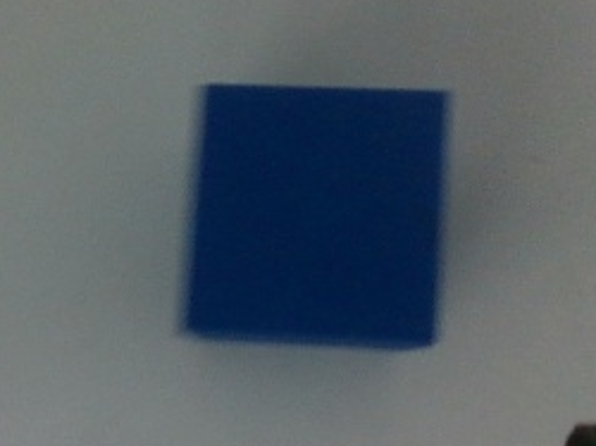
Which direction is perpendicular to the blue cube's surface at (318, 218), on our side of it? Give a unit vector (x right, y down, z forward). [0.05, -0.17, -0.98]
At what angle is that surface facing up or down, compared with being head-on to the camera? 10 degrees up.
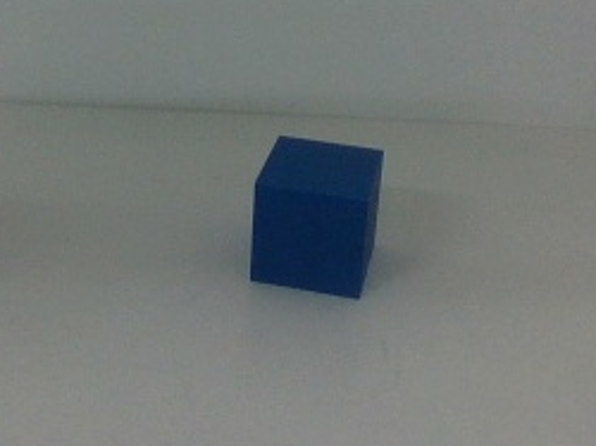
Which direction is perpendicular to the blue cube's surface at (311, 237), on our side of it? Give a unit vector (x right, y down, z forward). [-0.17, 0.56, -0.81]
